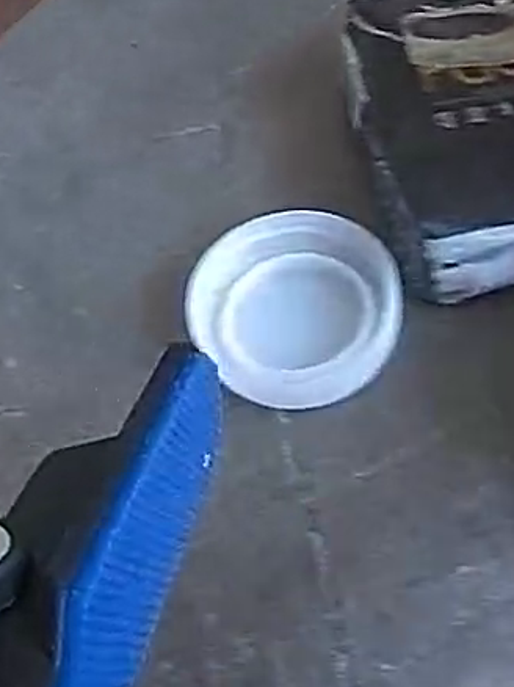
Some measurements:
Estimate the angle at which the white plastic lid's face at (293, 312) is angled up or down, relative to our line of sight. up by 23 degrees
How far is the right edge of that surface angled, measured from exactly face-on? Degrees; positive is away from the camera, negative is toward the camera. -1
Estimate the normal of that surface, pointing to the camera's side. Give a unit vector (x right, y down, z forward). [-0.05, -0.36, -0.93]
